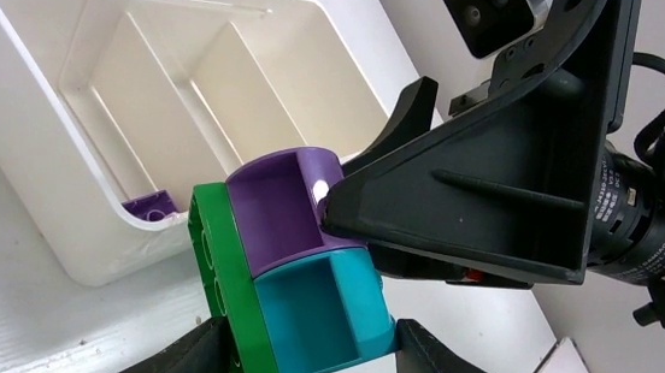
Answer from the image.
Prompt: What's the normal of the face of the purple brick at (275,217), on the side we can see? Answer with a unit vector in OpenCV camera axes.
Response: (-0.13, -0.38, -0.92)

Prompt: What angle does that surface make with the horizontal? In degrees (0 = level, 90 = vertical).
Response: 53 deg.

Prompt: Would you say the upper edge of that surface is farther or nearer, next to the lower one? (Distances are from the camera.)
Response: Farther.

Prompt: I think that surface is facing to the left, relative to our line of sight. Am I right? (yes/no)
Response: Yes.

